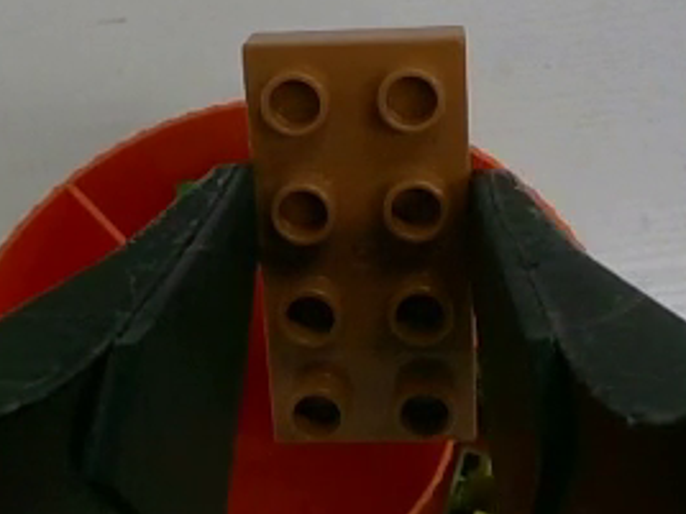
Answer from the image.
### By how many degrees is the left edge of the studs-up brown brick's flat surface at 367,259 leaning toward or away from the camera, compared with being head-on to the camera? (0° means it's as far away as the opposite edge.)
4° away

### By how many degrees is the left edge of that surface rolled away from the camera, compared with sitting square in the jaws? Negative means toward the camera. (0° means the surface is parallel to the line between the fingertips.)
2

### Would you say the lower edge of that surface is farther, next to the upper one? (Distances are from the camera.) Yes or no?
yes

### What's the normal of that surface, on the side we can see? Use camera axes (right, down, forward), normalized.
(-0.08, 0.36, -0.93)

